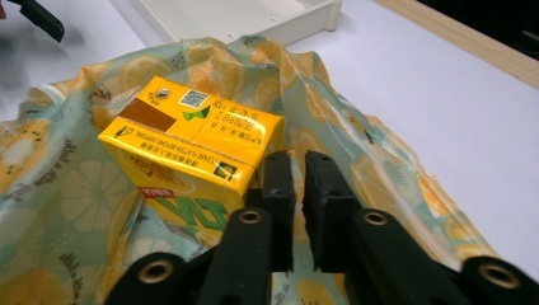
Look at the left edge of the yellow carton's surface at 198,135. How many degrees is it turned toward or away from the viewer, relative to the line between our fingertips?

0°

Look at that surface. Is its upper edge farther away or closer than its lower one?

Farther away

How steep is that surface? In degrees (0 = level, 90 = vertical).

2°

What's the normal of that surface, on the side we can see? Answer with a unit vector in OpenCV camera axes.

x=0.01, y=-0.55, z=-0.84

